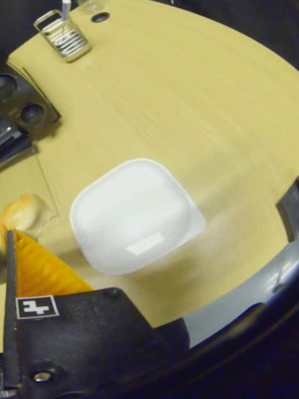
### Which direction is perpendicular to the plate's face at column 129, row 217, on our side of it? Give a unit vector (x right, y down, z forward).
[-0.14, -0.24, -0.96]

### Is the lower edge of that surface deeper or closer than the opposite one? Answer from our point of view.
Closer

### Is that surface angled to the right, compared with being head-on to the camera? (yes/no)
No

